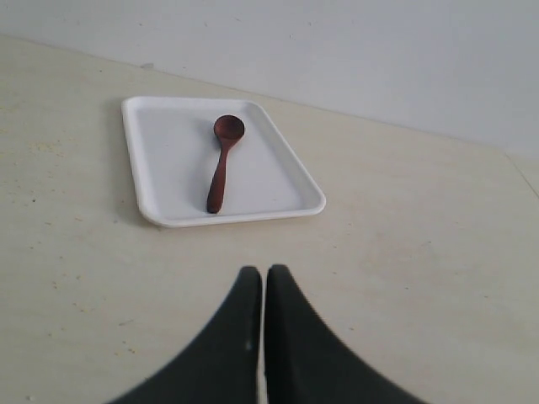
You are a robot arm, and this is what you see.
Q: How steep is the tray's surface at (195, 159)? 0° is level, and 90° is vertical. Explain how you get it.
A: Normal (right, down, forward): x=0.20, y=-0.78, z=-0.60
Up: x=0.20, y=-0.77, z=-0.60
Result: 0°
